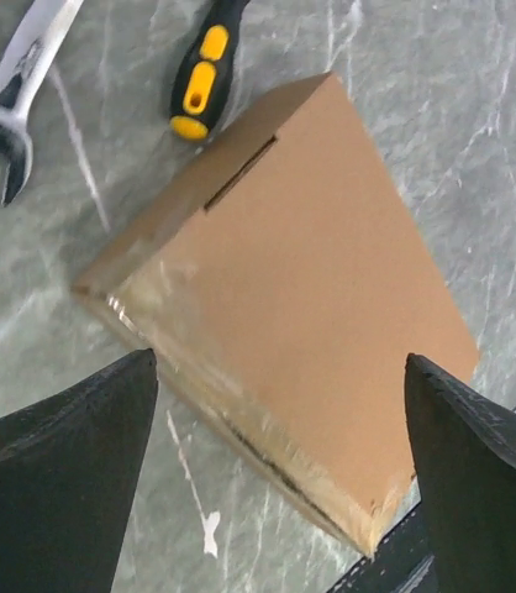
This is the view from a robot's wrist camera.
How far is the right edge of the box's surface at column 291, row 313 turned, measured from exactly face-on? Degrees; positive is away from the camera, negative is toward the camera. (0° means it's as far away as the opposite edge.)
40
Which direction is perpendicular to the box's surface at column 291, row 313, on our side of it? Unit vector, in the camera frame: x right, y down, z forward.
[0.59, 0.10, -0.80]
